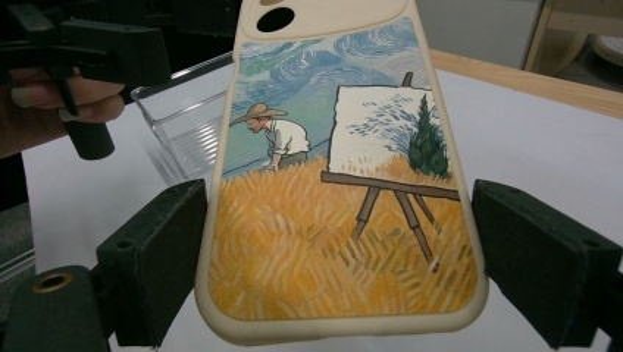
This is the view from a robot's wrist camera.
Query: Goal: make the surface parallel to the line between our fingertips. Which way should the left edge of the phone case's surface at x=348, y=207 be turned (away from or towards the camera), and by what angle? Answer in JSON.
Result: {"turn": "towards", "degrees": 4}
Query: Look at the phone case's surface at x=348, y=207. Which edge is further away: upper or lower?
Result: The upper edge.
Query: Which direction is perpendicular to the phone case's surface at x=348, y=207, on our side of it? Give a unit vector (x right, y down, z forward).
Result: (-0.07, -0.39, -0.92)
